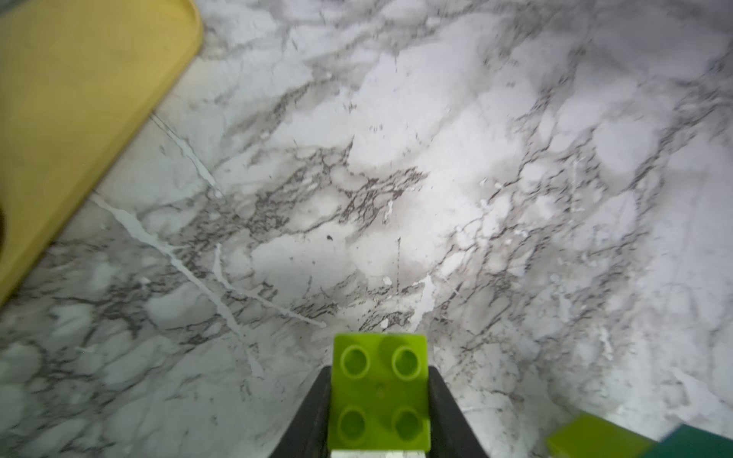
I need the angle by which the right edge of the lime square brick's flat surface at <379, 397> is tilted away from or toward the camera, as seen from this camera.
3° away from the camera
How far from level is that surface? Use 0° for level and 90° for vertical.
6°
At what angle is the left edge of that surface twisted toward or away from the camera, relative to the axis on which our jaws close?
2° toward the camera
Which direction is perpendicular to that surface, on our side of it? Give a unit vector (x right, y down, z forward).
x=0.00, y=-0.30, z=-0.95
